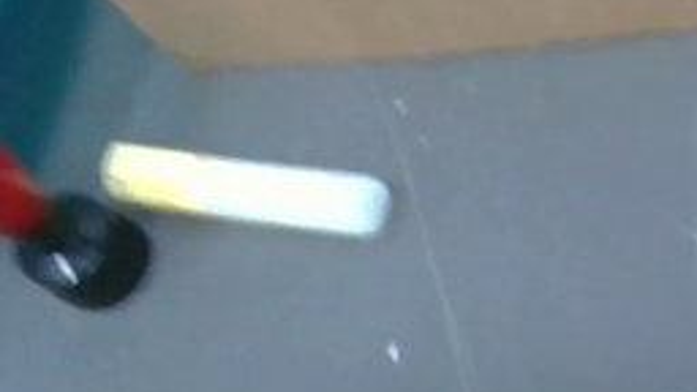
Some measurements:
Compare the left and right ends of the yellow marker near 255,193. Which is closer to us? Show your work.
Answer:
Ends: left 102,171; right 390,212
Axis, right to left (right, down, forward): (-0.83, -0.06, 0.55)
Result: right
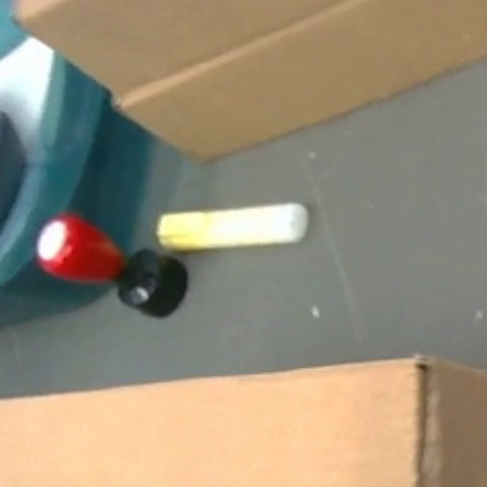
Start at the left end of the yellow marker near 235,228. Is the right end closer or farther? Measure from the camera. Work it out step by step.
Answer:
Ends: right 309,223; left 157,233
Axis, left to right (right, down, forward): (0.70, -0.07, -0.71)
Result: closer
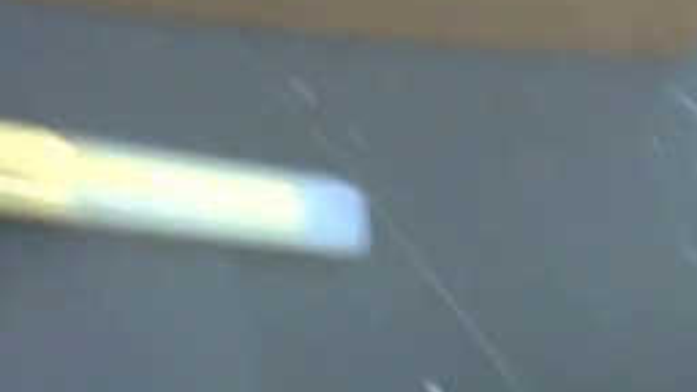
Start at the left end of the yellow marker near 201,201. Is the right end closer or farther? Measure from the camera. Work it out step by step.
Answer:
Ends: right 370,225; left 1,171
Axis, left to right (right, down, forward): (0.95, 0.11, 0.30)
Result: farther
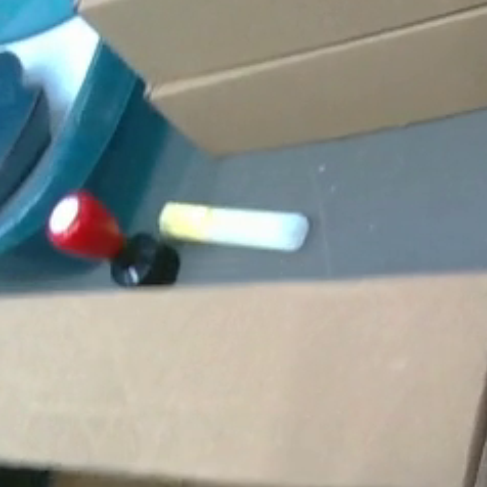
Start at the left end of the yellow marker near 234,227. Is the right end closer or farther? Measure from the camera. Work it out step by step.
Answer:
Ends: right 307,234; left 158,220
Axis, left to right (right, down, forward): (0.74, 0.06, -0.67)
Result: closer
